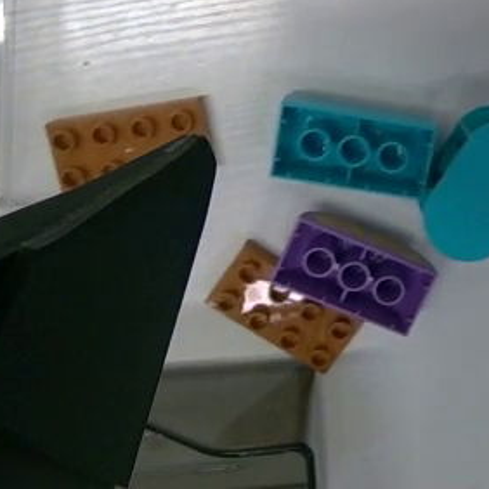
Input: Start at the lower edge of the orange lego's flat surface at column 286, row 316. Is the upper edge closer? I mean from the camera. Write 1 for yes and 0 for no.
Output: 1
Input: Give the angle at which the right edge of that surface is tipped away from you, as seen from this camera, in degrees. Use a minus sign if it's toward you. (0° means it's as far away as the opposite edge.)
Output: -8
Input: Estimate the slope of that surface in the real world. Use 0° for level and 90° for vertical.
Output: 2 degrees
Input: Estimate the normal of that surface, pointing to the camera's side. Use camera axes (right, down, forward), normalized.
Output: x=-0.18, y=0.36, z=-0.92
